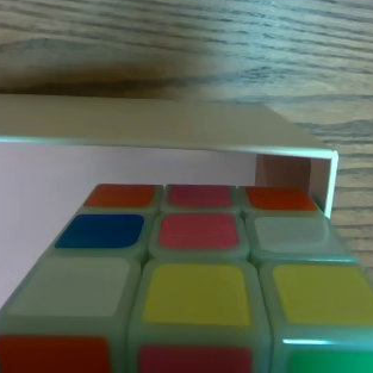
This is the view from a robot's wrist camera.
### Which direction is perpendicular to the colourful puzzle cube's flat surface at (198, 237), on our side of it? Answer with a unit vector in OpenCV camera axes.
x=0.03, y=-0.92, z=-0.39

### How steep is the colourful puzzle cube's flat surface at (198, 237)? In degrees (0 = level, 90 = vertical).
85°

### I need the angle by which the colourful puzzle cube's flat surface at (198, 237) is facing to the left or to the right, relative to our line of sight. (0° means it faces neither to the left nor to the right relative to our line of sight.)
4° right

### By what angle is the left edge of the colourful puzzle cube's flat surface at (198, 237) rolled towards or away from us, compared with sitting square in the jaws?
2° towards

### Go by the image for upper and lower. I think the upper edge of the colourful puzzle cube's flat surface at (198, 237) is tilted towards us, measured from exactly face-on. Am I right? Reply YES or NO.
NO

